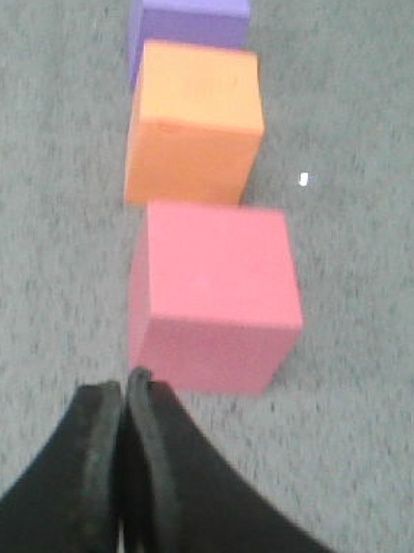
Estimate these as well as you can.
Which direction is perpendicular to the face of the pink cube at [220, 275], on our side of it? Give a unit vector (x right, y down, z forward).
x=0.21, y=-0.60, z=-0.77
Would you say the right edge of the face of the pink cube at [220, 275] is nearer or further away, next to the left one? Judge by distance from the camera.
Further away.
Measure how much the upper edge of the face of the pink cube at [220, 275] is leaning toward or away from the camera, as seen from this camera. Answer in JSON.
{"direction": "away", "degrees": 38}
